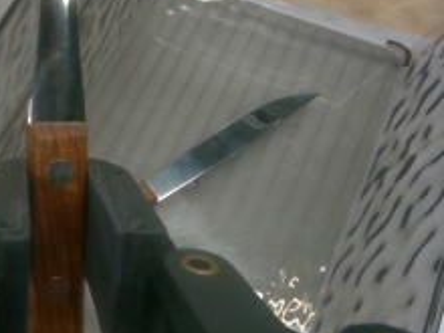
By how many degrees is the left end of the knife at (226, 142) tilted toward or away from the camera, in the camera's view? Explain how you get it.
Ends: left (150, 189); right (313, 88)
Axis, right to left (right, down, forward): (-0.73, 0.51, -0.45)
Result: 30° toward.

